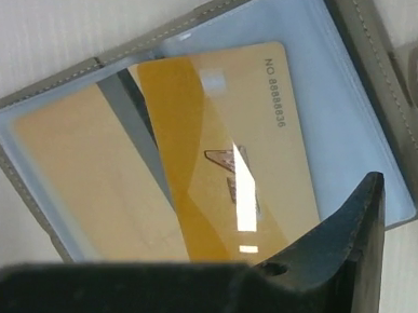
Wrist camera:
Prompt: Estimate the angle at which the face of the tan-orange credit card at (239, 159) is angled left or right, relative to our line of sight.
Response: left by 19°

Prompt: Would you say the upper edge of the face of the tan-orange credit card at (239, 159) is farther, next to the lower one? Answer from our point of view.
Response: no

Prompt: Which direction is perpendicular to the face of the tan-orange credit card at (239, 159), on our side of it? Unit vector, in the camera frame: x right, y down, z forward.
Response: [-0.37, 0.25, -0.89]

